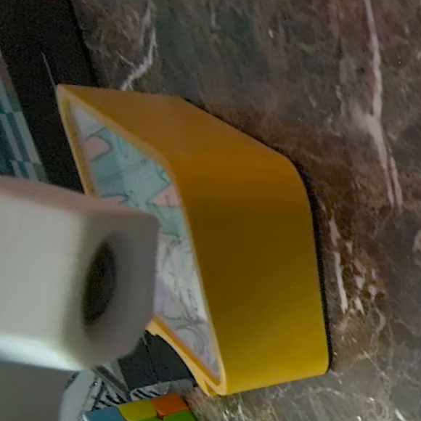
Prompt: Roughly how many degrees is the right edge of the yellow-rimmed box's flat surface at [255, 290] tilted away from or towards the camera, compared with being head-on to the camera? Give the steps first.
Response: Normal (right, down, forward): [0.23, 0.26, -0.94]
Result: Away by 17°

